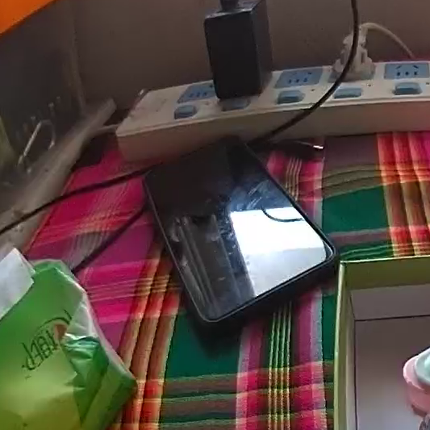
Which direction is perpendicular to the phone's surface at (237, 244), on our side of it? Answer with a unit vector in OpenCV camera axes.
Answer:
[-0.27, -0.78, -0.57]
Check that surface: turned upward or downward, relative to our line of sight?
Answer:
upward
